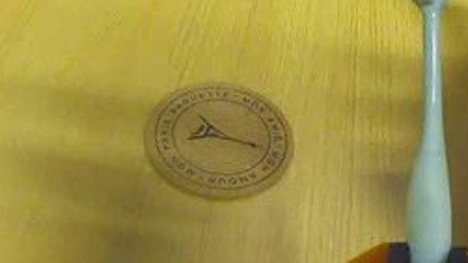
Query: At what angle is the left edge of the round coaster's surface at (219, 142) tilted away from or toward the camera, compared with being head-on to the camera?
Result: 4 degrees toward
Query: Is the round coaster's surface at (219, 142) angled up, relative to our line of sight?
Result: yep
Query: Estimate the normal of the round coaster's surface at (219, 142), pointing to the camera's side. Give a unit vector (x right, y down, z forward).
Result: [0.09, -0.57, -0.82]
